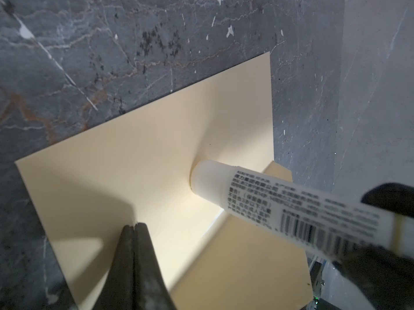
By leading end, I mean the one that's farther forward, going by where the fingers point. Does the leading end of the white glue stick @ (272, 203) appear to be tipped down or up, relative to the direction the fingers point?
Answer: Down.
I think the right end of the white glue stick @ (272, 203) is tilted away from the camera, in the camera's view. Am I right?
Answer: No.
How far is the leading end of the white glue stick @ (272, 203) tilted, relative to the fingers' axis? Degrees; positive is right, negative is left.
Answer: -37
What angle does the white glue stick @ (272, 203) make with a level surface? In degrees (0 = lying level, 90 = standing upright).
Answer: 86 degrees.
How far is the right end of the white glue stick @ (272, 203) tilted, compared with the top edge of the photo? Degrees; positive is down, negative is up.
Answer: 22
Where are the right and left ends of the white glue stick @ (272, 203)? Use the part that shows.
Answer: (413, 259) and (191, 171)
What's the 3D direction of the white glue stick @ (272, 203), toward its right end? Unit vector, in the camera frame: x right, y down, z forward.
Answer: [0.83, 0.23, -0.50]
